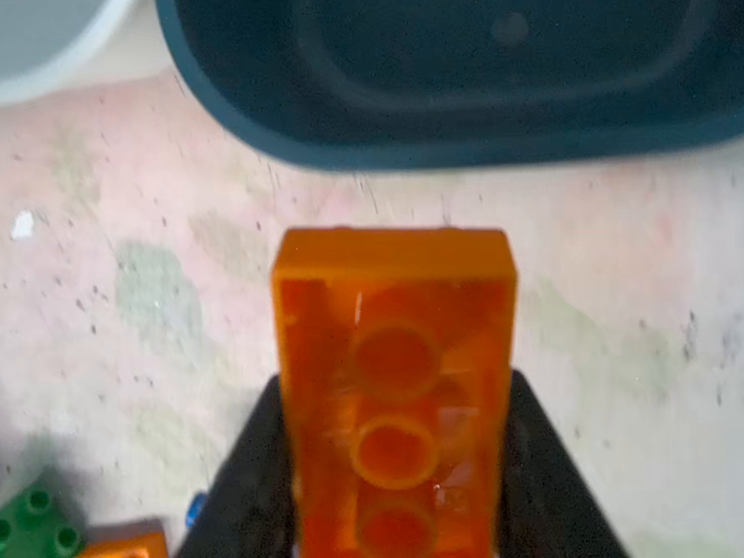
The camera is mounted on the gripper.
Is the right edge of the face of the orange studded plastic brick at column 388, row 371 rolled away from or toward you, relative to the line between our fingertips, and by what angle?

away from me by 4 deg

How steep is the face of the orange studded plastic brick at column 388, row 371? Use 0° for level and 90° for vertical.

25 deg

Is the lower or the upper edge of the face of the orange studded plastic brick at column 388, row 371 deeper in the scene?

the lower edge

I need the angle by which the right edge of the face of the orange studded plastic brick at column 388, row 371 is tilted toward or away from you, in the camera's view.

away from me by 6 deg

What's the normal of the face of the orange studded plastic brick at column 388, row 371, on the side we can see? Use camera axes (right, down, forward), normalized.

(0.05, 0.55, -0.84)

